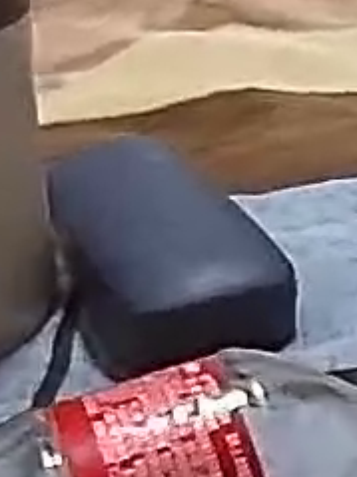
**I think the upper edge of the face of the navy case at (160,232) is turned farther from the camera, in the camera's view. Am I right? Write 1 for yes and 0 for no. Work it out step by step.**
Normal (right, down, forward): x=-0.15, y=-0.89, z=-0.43
Result: 1

